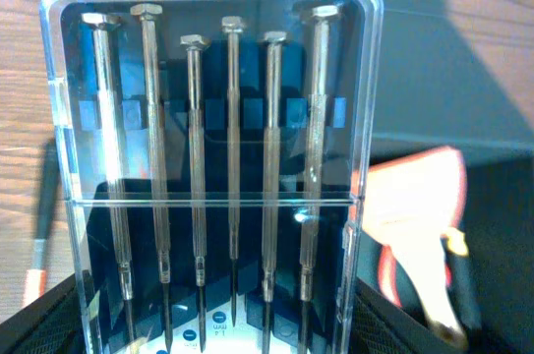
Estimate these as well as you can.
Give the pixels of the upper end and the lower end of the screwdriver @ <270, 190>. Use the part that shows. <274, 31> and <266, 353>
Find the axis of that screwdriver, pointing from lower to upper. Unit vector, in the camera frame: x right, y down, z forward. x=0.02, y=-0.98, z=-0.21
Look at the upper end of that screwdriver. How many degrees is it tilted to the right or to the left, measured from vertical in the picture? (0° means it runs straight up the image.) Right by 1°.
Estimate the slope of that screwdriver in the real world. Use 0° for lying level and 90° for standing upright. 19°.
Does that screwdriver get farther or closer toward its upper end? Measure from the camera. Closer.
